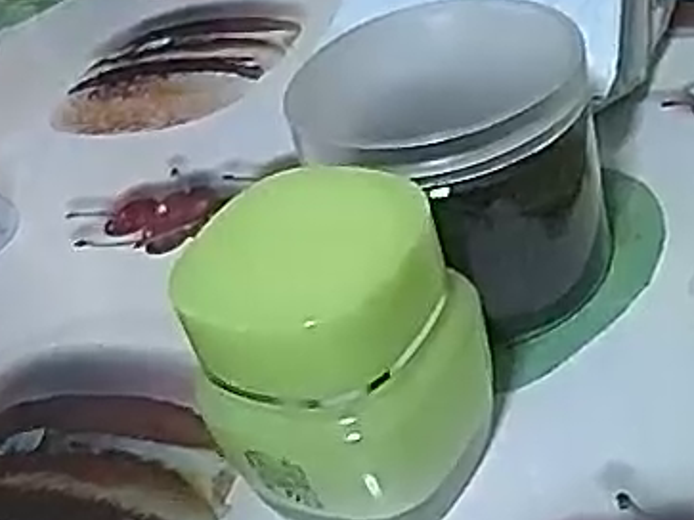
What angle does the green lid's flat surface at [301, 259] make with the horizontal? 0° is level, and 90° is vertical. 3 degrees
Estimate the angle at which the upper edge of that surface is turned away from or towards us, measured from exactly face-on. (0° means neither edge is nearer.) 51 degrees away from us
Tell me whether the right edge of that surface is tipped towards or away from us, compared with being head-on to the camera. towards us
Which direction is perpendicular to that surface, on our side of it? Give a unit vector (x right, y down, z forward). (-0.28, -0.75, -0.61)
